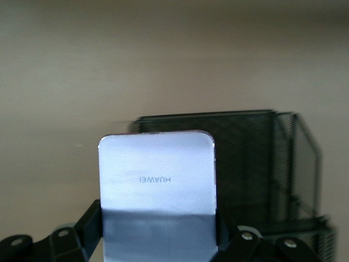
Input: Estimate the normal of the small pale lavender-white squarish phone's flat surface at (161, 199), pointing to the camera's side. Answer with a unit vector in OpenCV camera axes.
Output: x=-0.09, y=-0.05, z=-1.00
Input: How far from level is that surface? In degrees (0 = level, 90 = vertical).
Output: 13 degrees.
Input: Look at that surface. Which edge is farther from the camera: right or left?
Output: The left edge.
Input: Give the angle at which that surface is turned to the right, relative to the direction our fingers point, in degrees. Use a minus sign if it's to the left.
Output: -5
